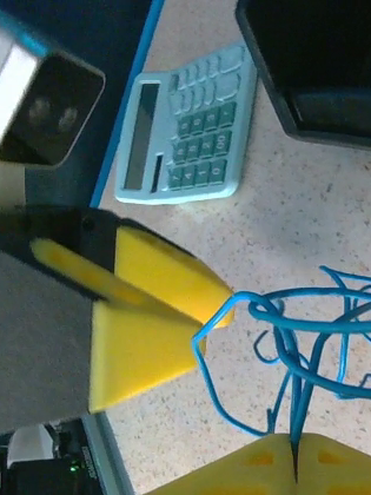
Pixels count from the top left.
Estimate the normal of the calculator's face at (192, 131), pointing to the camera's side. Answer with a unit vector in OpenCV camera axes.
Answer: (-0.79, -0.20, -0.57)
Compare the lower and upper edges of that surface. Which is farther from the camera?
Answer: upper
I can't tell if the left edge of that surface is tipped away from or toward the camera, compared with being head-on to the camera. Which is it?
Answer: away
